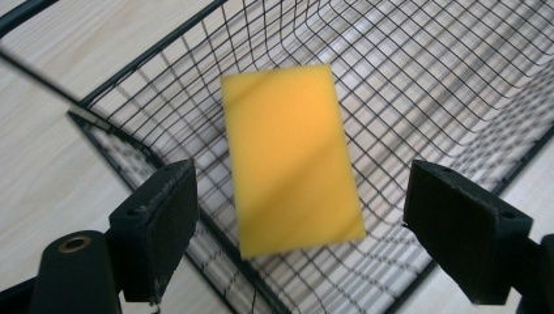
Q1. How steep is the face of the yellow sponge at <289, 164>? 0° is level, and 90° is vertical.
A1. 2 deg

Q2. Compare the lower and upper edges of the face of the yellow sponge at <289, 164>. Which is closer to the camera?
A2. the lower edge

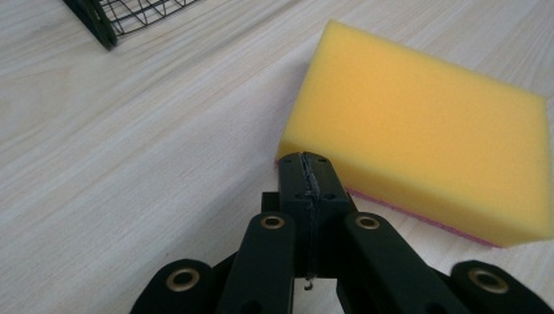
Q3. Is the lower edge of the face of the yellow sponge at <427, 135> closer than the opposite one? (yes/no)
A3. yes

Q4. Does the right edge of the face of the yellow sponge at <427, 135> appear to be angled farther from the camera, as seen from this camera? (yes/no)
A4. yes

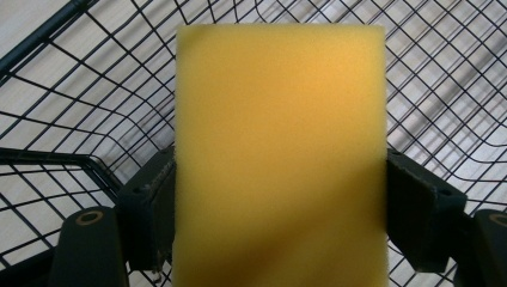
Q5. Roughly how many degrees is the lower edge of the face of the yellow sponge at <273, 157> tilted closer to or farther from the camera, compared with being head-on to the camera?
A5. 4 deg farther from the camera

